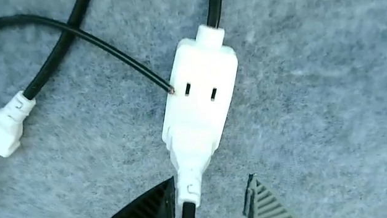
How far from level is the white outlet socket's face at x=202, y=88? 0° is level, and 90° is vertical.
21°.
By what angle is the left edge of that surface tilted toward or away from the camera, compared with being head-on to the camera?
3° away.
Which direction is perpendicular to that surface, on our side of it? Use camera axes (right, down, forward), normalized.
[-0.08, 0.05, -1.00]
